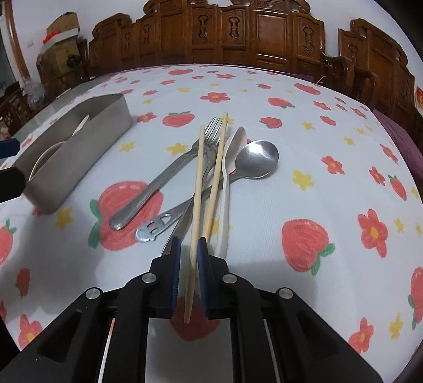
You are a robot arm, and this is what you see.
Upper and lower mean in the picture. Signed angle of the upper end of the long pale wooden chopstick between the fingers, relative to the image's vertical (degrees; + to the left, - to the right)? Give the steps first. Ends: upper (x=202, y=125); lower (x=186, y=323)
Result: -5
